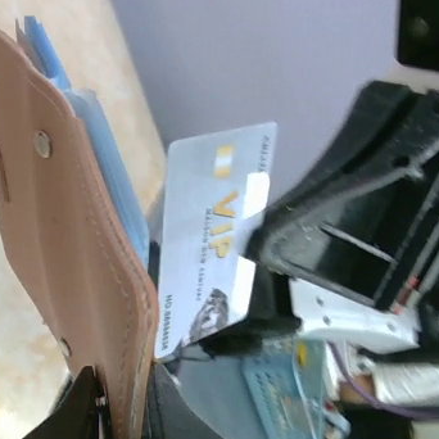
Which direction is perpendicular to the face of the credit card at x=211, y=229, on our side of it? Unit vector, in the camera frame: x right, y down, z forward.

(0.67, 0.33, -0.66)

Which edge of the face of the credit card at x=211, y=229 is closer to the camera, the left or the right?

the left edge

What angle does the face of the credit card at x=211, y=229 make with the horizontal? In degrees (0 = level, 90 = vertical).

41°

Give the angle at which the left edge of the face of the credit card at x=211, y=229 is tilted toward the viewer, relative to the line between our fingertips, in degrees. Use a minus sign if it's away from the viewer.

34

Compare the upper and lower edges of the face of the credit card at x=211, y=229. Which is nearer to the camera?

the upper edge

